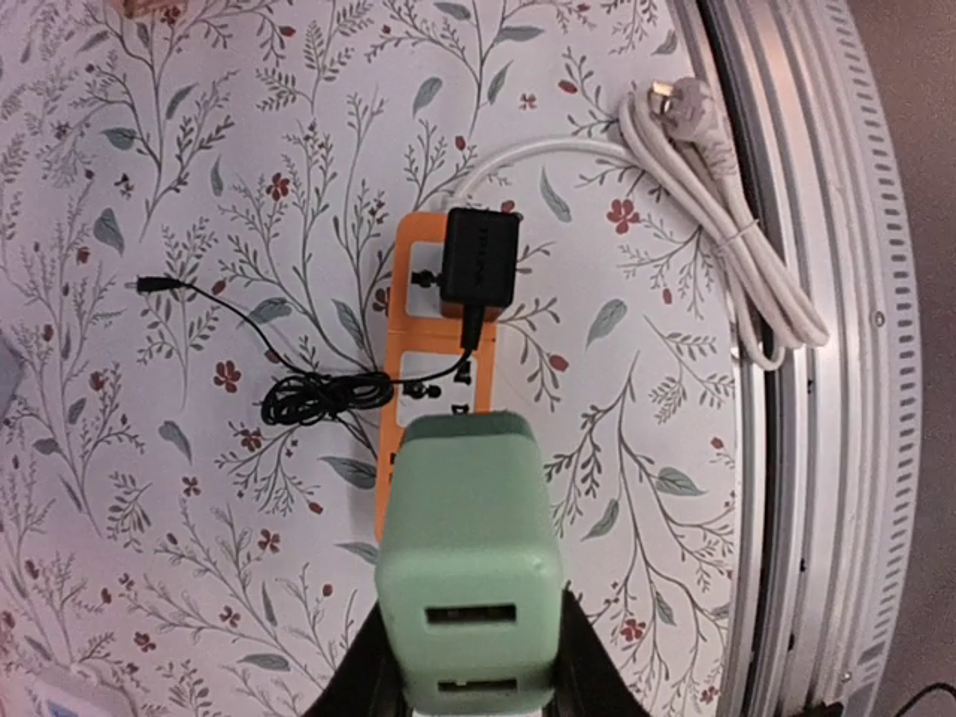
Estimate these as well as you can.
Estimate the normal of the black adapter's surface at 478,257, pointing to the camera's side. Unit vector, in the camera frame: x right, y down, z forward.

[0.08, 0.01, -1.00]

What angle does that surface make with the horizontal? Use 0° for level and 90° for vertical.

2 deg

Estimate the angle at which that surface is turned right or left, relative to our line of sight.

5 deg right

